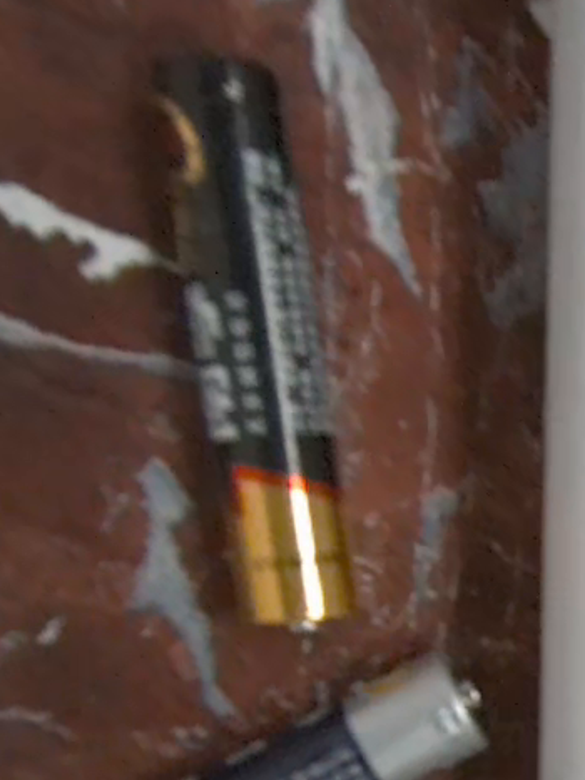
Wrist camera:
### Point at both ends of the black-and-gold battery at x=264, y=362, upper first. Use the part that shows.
x=215, y=56 and x=306, y=626

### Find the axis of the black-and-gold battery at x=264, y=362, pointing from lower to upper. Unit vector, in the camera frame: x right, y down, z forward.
x=-0.10, y=-0.99, z=0.12

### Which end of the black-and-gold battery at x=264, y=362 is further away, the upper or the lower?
upper

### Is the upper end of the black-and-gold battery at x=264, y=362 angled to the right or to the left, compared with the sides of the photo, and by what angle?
left by 9°

